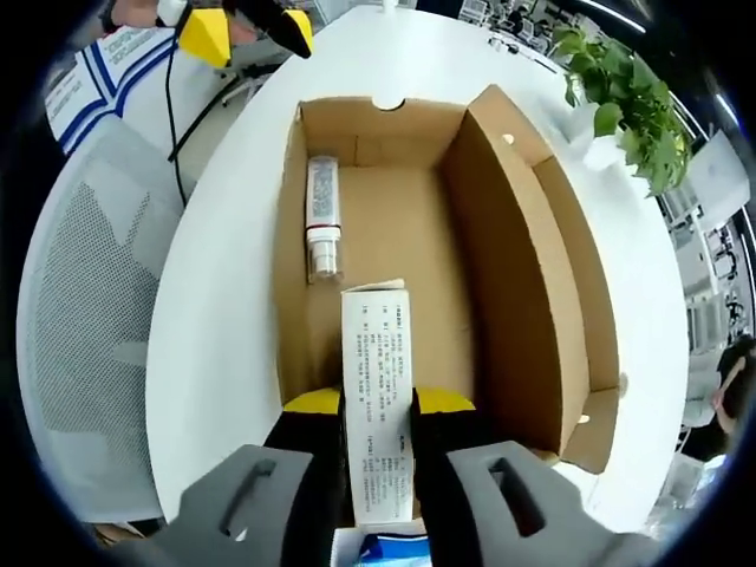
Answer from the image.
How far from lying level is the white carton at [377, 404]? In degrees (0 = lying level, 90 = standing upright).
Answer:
2 degrees
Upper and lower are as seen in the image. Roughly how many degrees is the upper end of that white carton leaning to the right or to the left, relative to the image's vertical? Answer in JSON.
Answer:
{"direction": "left", "degrees": 1}
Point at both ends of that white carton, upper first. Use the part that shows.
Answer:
[374, 280] and [380, 525]
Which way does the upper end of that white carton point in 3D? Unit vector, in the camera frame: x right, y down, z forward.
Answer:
[-0.02, -0.96, 0.26]
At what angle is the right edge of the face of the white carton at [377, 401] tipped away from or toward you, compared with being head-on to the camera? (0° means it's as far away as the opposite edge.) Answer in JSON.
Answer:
{"direction": "away", "degrees": 4}
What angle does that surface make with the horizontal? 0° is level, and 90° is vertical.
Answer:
3 degrees
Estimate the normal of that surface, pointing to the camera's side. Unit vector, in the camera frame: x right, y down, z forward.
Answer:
[0.06, -0.26, -0.96]
